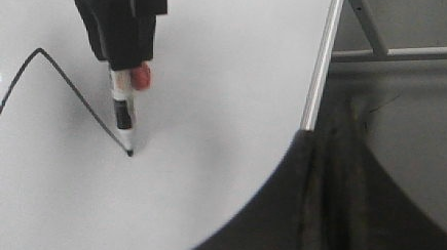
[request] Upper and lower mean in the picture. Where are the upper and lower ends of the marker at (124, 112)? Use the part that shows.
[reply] (119, 69) and (129, 156)
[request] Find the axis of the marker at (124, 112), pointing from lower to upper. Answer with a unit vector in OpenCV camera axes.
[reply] (0.02, -0.71, -0.70)
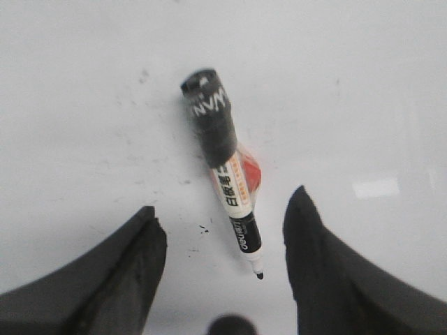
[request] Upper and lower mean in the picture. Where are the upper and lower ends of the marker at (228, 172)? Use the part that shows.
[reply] (198, 70) and (260, 279)
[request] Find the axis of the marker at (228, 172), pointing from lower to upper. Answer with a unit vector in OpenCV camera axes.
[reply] (-0.24, -0.80, -0.54)
